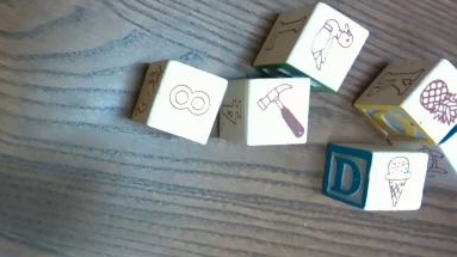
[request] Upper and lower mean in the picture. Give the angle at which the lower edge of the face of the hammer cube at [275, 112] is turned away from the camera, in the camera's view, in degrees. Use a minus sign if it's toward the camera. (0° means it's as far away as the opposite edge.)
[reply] 5
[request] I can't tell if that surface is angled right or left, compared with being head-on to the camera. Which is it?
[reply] Right.
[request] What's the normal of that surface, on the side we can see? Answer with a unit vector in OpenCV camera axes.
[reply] (0.45, 0.11, -0.88)
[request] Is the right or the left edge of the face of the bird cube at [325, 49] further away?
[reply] Right.
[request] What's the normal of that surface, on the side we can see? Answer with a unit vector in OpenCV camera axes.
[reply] (0.46, 0.10, -0.88)
